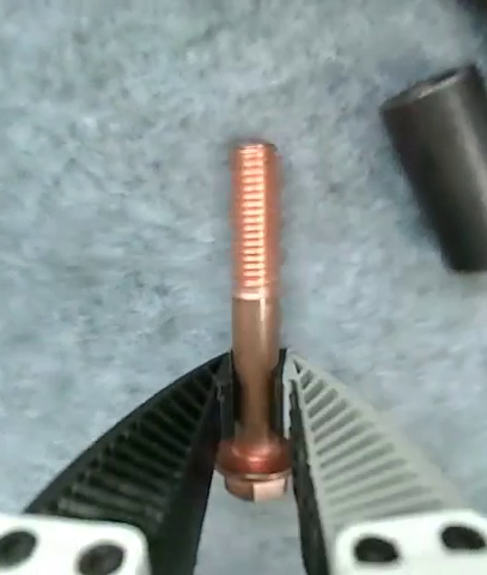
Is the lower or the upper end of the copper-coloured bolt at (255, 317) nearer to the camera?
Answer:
the upper end
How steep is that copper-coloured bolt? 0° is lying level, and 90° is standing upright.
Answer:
2 deg
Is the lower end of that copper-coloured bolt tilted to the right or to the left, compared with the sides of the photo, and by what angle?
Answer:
1 deg to the left
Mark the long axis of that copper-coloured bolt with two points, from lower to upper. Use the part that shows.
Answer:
(252, 500) and (259, 141)
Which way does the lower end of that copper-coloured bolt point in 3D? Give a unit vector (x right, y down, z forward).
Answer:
(-0.01, 0.95, 0.30)
